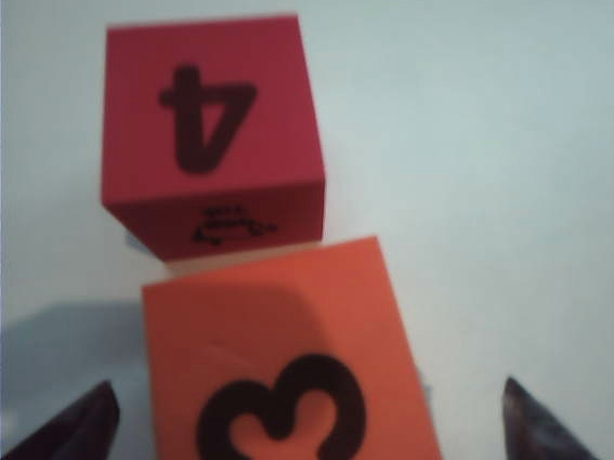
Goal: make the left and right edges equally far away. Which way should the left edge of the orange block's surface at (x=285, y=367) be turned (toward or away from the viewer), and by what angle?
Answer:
Turn it toward the viewer by 3 degrees.
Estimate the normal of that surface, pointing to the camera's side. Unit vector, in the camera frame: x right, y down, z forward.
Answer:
[-0.01, -0.35, -0.94]
